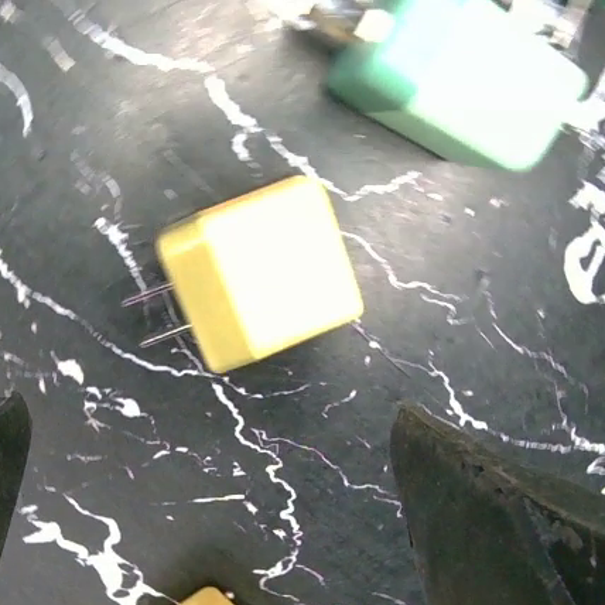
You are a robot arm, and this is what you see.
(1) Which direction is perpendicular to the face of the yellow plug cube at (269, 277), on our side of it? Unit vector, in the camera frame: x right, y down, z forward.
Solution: x=0.17, y=0.26, z=-0.95
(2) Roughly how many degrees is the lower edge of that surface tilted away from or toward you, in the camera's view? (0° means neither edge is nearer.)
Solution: Away by 13°
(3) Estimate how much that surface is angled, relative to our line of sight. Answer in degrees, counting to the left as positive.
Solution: -7
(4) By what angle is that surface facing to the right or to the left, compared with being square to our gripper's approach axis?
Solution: Right by 3°
